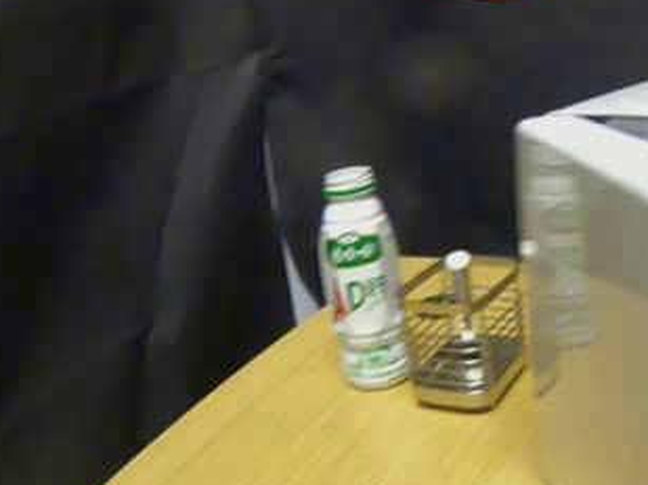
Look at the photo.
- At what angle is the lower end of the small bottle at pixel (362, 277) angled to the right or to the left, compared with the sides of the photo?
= 9° to the right
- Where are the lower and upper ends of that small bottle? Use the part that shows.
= (383, 387) and (349, 167)
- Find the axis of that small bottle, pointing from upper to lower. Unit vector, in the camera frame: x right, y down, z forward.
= (0.16, 0.99, 0.06)
